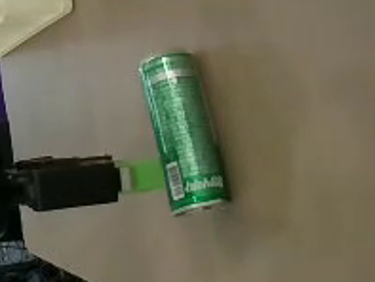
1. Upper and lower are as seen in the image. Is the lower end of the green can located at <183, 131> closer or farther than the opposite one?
closer
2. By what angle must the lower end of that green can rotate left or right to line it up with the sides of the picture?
turn it left by 12 degrees
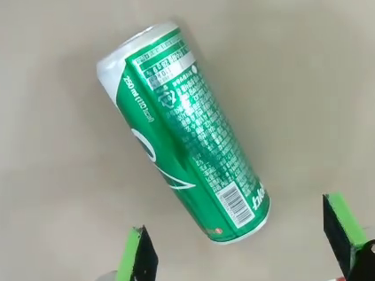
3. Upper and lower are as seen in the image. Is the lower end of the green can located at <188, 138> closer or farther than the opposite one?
farther
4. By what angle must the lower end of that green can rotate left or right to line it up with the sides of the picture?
turn it left by 31 degrees
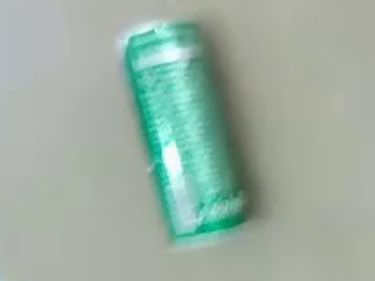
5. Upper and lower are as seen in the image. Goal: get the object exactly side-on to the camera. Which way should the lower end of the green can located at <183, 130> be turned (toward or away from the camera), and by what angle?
turn it away from the camera by 2 degrees
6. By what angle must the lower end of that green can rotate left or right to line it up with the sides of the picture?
turn it left by 16 degrees
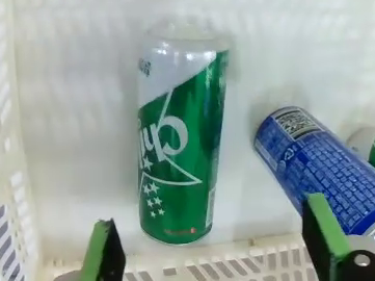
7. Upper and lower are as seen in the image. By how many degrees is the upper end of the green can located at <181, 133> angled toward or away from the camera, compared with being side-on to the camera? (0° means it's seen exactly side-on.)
toward by 23 degrees
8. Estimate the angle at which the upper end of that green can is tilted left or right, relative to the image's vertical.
right by 3 degrees
